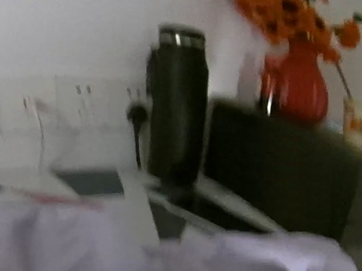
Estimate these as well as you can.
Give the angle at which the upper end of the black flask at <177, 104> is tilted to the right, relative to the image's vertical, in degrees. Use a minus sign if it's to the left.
3

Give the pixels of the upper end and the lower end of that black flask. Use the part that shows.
<179, 25> and <170, 184>

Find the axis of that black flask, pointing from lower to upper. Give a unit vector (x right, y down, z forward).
x=0.13, y=-0.98, z=-0.16

